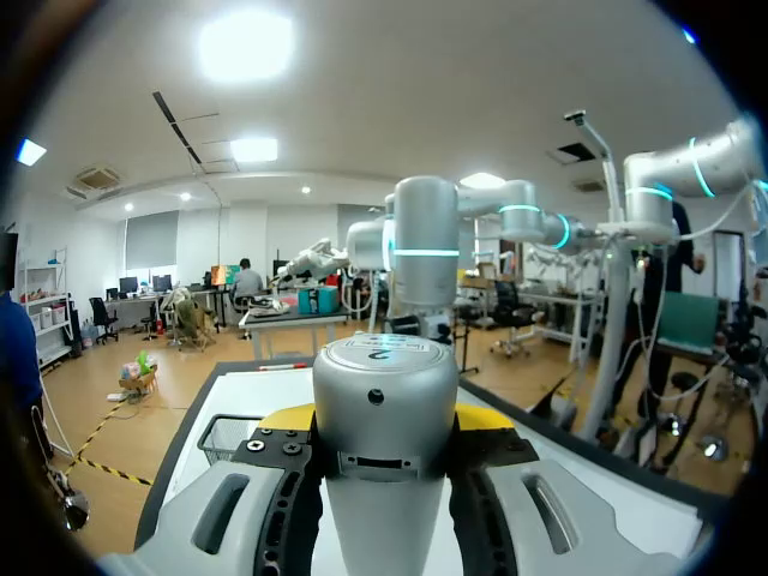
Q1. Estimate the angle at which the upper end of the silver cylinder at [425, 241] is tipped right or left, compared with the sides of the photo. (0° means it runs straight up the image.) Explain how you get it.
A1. Ends: upper [422, 177]; lower [427, 306]
Result: left by 2 degrees

